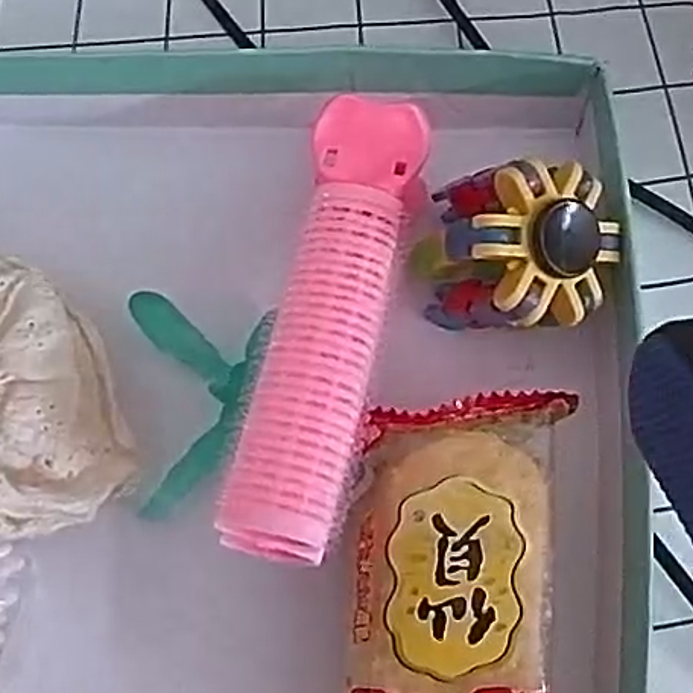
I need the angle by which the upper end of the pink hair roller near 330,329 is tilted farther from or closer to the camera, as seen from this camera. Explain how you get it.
Ends: upper 385,97; lower 268,558
Axis, lower to upper (right, down, forward): x=0.21, y=-0.88, z=0.42
Result: 27° farther from the camera

